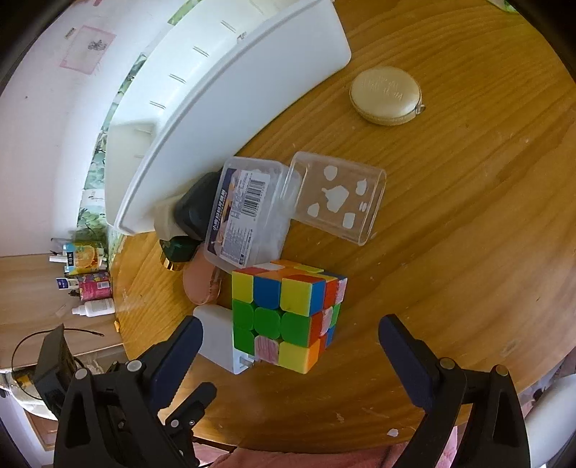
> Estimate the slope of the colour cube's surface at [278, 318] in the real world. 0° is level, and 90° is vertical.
1 deg
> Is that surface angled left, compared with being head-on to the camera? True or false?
true
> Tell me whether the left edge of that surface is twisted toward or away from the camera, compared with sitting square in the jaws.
away from the camera
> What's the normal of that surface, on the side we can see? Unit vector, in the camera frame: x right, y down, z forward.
x=-0.49, y=-0.03, z=-0.87
